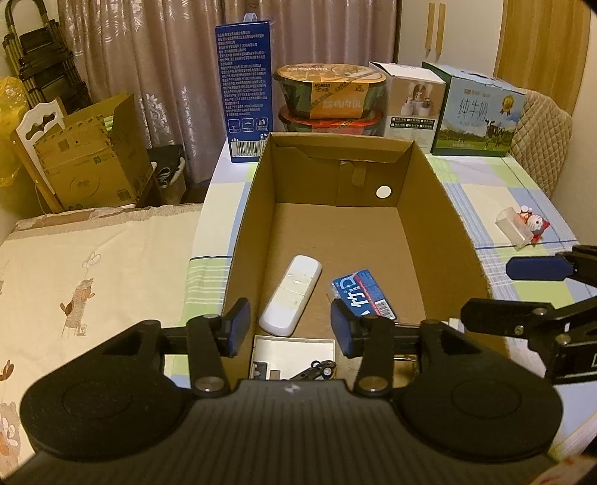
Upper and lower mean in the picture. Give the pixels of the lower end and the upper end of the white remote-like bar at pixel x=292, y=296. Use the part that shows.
x=272, y=335 and x=311, y=257
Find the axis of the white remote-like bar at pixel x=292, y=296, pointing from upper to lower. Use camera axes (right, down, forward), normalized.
(-0.38, 0.68, -0.62)
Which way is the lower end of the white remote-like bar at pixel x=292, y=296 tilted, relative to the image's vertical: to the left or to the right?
left
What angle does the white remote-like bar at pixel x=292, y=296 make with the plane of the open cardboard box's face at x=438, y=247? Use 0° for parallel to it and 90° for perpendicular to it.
21 degrees
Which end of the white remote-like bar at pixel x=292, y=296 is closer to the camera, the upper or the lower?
lower
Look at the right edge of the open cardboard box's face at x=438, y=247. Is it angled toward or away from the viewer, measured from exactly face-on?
toward
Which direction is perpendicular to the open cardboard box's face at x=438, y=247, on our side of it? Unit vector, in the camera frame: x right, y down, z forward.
(-1.00, -0.02, 0.03)
